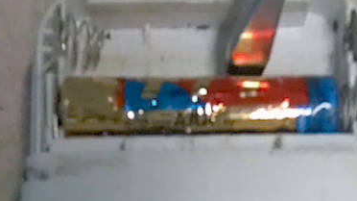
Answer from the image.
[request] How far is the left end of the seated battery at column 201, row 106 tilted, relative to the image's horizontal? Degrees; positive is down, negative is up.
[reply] 2
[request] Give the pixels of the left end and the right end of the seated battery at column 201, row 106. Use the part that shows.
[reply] column 58, row 111 and column 343, row 102
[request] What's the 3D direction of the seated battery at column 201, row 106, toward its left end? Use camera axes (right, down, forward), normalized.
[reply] x=-1.00, y=0.03, z=0.02
